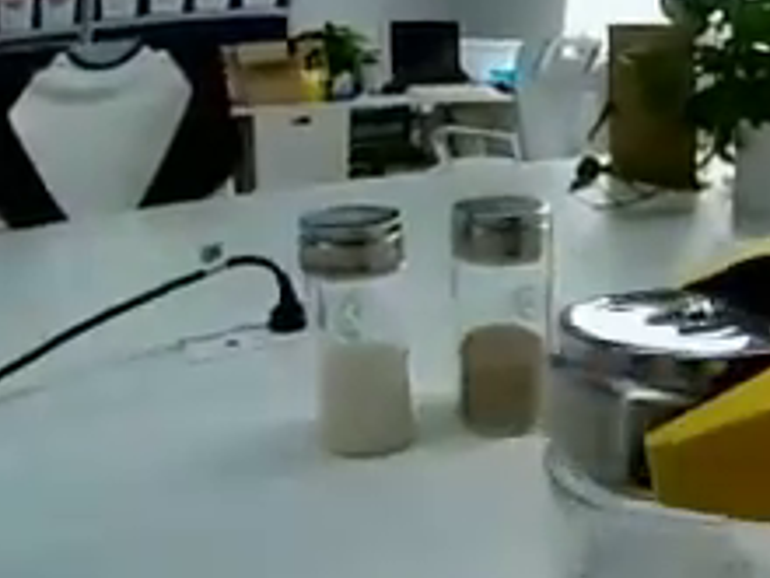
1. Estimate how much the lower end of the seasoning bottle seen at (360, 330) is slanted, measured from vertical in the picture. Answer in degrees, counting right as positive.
5
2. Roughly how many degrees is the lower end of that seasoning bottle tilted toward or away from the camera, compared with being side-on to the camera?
Away by 20 degrees
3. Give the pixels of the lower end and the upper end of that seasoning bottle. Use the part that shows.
(374, 456) and (352, 204)
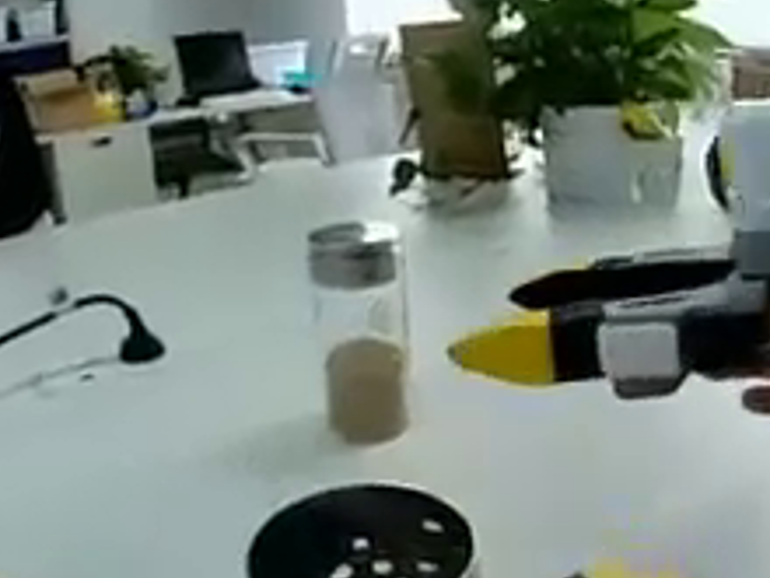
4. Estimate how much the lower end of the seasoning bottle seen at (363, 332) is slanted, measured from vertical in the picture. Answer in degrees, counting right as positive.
5
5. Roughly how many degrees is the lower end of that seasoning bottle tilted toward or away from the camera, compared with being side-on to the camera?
Away by 21 degrees
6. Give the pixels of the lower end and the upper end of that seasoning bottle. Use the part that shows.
(373, 443) and (352, 222)
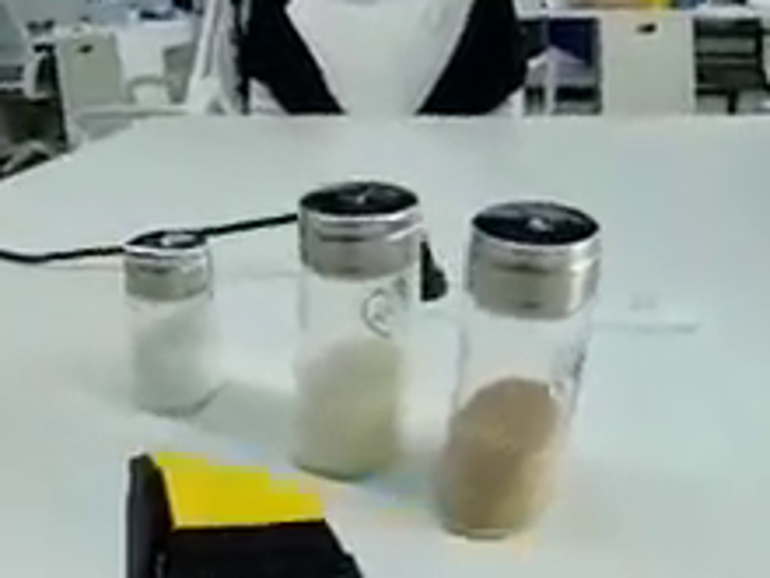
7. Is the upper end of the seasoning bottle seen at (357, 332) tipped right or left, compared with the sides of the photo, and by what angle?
Right by 4 degrees
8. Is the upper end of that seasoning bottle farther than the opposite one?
No
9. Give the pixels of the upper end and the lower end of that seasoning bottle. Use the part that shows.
(360, 184) and (342, 478)
